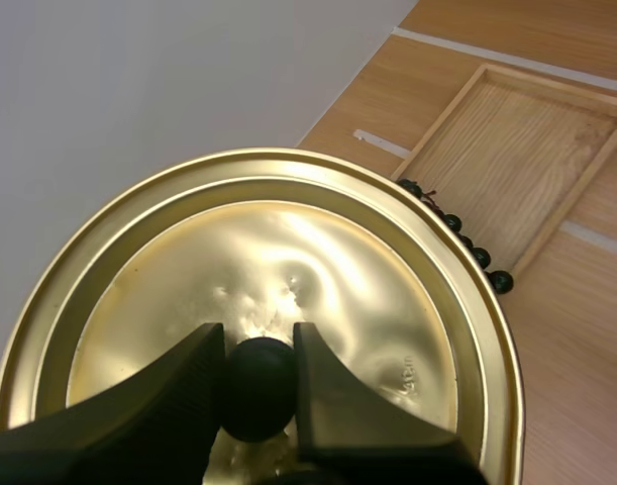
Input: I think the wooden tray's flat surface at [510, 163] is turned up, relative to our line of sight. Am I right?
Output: Yes.
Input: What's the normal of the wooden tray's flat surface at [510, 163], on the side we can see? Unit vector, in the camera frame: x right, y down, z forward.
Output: (-0.34, -0.39, -0.86)
